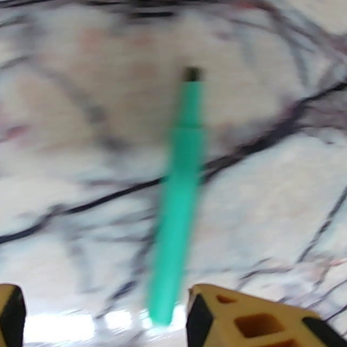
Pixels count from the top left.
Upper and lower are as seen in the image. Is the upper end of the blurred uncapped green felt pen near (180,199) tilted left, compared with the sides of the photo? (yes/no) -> no
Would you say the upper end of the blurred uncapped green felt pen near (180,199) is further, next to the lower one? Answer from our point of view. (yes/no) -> no
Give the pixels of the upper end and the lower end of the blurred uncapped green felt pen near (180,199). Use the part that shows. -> (196,67) and (156,326)
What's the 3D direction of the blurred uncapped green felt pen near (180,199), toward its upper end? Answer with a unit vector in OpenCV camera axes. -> [0.13, -0.99, -0.07]
